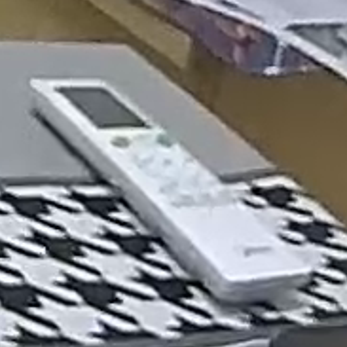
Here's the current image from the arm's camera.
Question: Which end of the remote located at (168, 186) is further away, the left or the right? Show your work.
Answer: Ends: left (41, 72); right (289, 303)
Axis, right to left (right, down, forward): x=-0.56, y=-0.47, z=0.68
Result: Left

